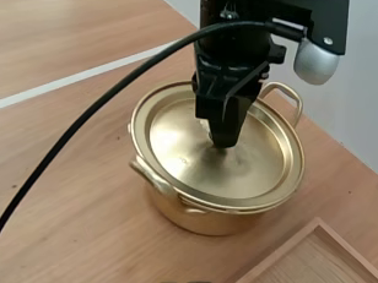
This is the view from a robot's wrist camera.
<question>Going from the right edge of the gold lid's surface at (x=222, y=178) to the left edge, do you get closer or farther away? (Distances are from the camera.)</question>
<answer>closer</answer>
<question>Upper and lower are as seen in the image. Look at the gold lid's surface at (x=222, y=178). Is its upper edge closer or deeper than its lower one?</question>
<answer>deeper</answer>
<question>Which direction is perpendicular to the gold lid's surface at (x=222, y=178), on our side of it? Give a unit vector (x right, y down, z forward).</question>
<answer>[0.23, -0.70, -0.67]</answer>
